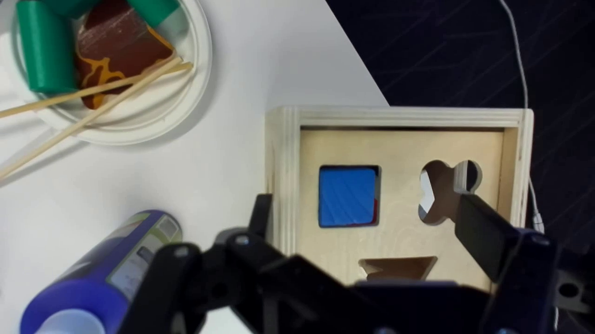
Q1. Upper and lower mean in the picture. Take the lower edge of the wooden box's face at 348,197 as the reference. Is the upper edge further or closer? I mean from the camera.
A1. Closer.

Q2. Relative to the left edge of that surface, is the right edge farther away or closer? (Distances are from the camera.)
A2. Farther away.

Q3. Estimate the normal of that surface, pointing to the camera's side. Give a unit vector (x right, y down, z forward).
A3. x=0.23, y=0.21, z=-0.95

